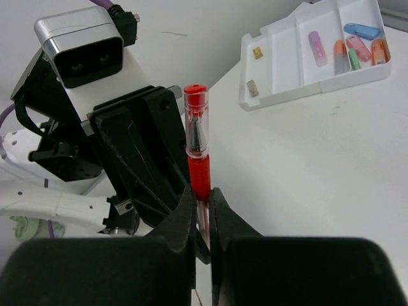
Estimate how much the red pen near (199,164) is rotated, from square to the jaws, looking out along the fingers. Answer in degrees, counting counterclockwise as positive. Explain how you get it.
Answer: Ends: upper (194,84); lower (204,244)
Axis, lower to upper (right, down, forward): [-0.03, -0.72, -0.70]
Fingers: [0.00, -0.75, 0.67]
Result: 1
